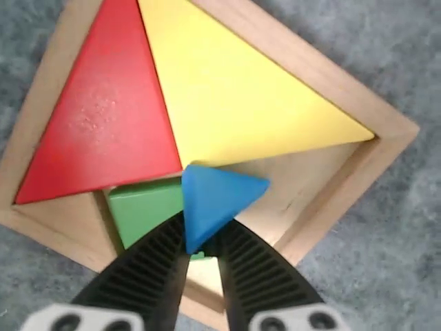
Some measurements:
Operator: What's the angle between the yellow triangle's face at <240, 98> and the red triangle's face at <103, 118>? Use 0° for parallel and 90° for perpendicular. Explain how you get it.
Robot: Normal (right, down, forward): [-0.08, 0.39, -0.92]
Other normal: [-0.02, 0.36, -0.93]
Result: 4 degrees
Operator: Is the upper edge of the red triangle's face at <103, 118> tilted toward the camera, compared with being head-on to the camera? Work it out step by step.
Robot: Normal (right, down, forward): [-0.02, 0.36, -0.93]
Result: Yes
